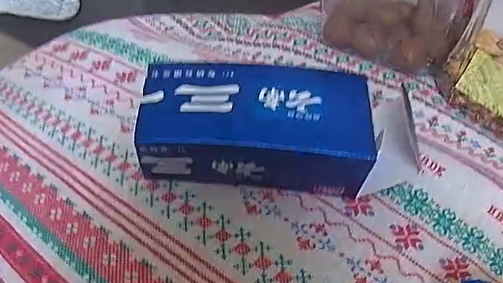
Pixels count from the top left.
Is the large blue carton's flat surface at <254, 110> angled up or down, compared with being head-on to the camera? Up.
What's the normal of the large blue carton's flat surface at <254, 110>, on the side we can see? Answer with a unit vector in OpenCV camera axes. x=0.02, y=-0.62, z=-0.78
